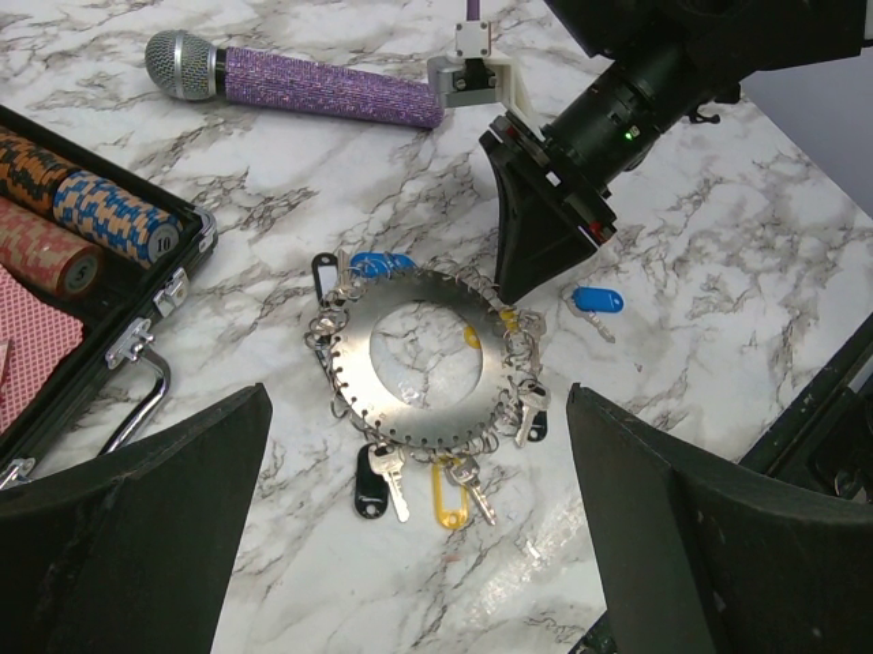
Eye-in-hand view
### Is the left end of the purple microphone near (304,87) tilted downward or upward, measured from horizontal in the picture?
Up.

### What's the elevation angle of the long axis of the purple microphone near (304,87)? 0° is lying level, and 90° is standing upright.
3 degrees.

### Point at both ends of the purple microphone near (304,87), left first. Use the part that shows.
(145,60) and (443,110)

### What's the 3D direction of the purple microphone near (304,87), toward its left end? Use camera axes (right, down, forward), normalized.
[-0.95, -0.03, -0.32]

